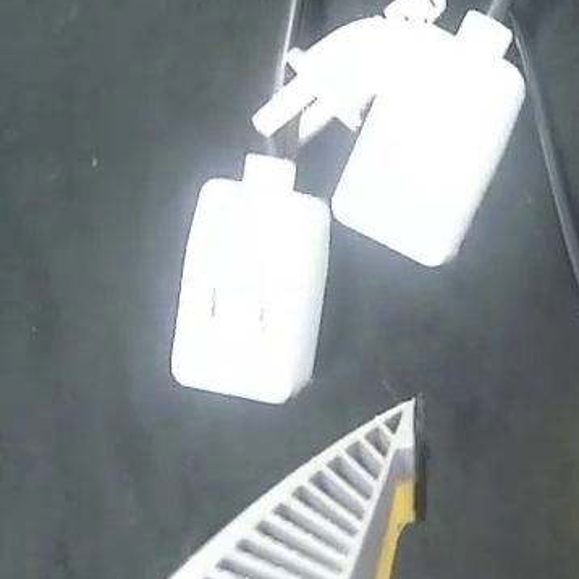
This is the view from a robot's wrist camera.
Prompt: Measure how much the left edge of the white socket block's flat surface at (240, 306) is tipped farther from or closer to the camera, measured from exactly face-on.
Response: Farther by 19°

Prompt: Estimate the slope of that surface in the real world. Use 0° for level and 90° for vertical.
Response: 6°

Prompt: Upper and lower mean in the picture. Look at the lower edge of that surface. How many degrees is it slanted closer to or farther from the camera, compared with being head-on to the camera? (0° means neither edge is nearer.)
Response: Farther by 8°

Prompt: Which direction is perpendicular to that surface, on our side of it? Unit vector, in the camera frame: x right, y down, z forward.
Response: [-0.27, 0.10, -0.96]

